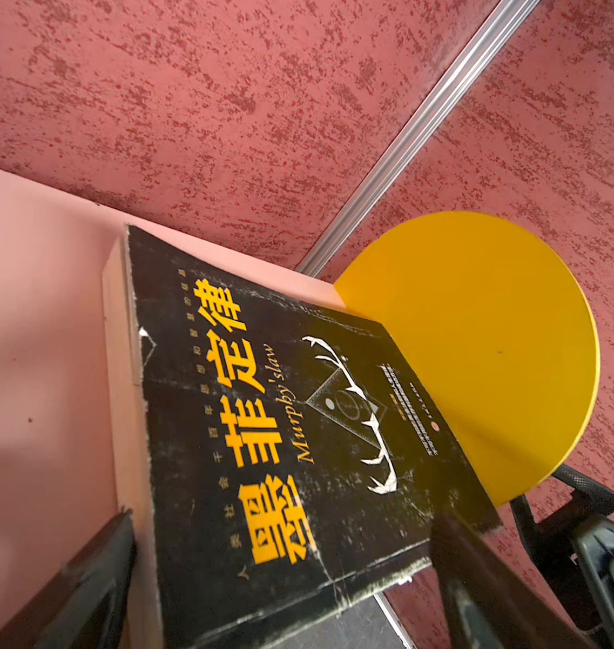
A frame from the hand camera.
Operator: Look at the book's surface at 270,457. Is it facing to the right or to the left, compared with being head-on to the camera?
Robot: To the right
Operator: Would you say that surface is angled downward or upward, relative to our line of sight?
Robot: Upward
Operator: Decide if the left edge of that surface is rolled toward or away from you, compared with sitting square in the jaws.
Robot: Toward me
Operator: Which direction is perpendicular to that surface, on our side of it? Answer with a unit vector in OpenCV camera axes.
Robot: x=0.65, y=-0.61, z=-0.45
